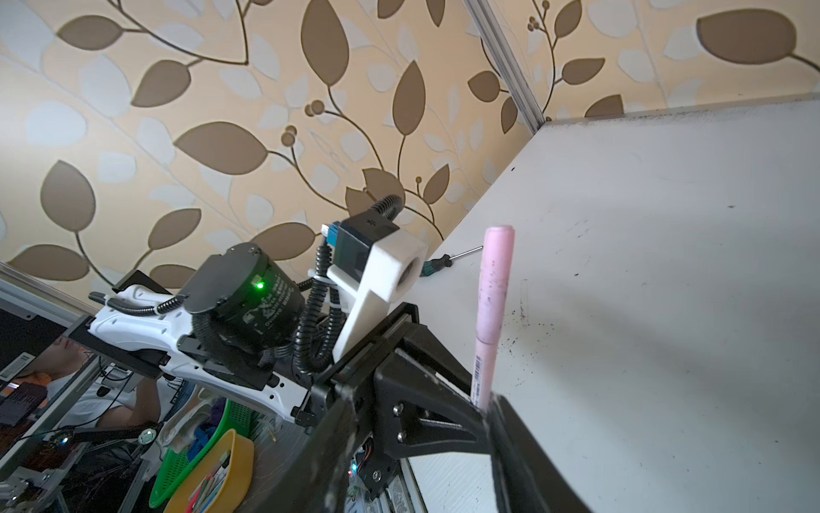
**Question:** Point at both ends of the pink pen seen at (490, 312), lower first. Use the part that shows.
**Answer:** (480, 409) and (500, 224)

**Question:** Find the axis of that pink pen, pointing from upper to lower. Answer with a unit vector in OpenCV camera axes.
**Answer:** (0.02, 0.90, 0.44)

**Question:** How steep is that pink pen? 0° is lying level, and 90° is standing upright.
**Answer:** 50°.

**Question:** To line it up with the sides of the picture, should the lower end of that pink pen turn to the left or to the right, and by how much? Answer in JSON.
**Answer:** {"turn": "right", "degrees": 6}

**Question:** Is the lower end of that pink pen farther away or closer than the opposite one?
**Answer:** Farther away.

